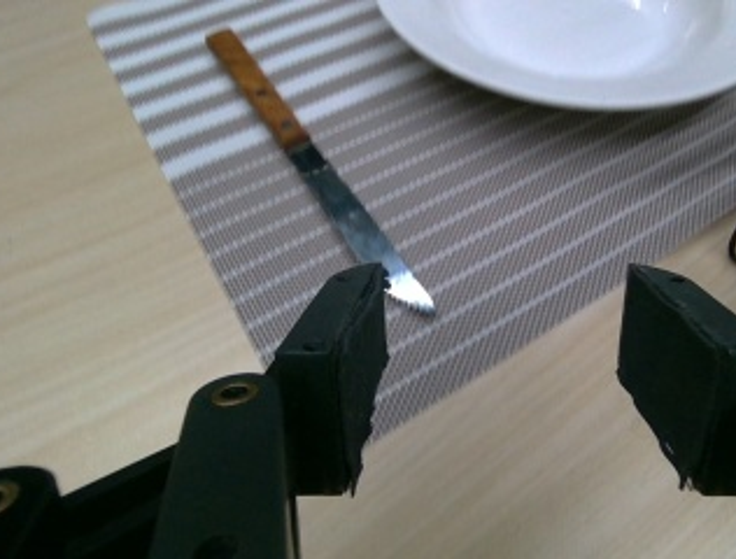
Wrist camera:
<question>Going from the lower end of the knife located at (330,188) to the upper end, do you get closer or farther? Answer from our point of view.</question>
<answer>Farther.</answer>
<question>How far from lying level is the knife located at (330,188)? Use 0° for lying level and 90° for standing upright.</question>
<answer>2 degrees.</answer>
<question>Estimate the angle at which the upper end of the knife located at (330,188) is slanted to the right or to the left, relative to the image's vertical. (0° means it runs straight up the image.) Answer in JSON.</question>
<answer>{"direction": "left", "degrees": 37}</answer>
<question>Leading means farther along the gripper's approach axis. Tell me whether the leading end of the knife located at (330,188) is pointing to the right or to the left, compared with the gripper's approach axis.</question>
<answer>Left.</answer>
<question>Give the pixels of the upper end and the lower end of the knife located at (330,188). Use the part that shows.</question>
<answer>(213,32) and (428,318)</answer>
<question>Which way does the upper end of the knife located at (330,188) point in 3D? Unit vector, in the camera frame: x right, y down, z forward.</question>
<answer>[-0.51, -0.72, 0.48]</answer>
